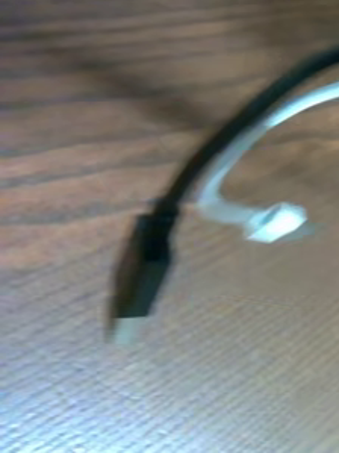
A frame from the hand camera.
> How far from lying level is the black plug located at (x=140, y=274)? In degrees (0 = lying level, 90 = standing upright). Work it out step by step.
Ends: lower (x=119, y=343); upper (x=159, y=209)
Axis, upper to lower (right, down, forward): (-0.22, 0.97, -0.08)
Up: (0.31, -0.01, -0.95)
Result: 0°
